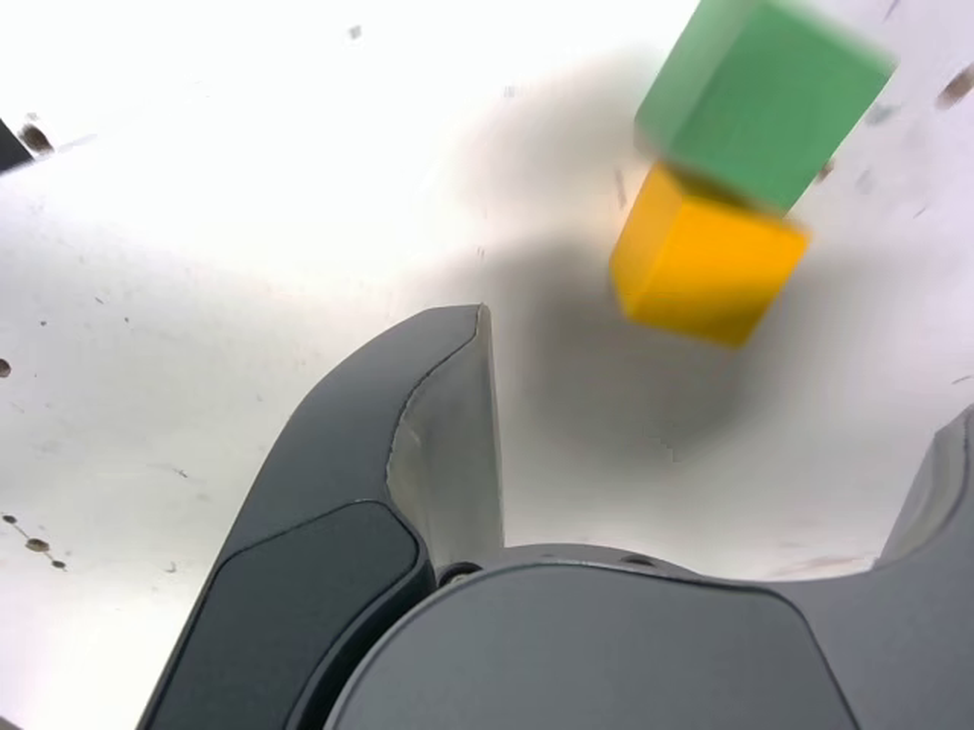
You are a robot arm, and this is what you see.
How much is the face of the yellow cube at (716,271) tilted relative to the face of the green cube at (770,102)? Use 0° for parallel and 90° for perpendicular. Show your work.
Normal (right, down, forward): x=-0.02, y=0.56, z=-0.83
Other normal: x=0.00, y=0.56, z=-0.83
Result: 2 deg.
